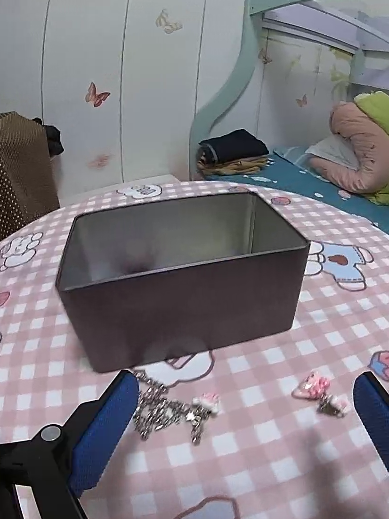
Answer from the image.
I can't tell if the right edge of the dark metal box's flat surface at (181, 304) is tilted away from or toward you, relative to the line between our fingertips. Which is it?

away

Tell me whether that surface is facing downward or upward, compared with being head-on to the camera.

down

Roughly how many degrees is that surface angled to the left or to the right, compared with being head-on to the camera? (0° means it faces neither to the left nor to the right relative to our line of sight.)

right by 15°

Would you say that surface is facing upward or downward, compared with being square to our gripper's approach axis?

down

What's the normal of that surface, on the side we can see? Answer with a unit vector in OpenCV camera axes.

(0.23, 0.52, -0.82)

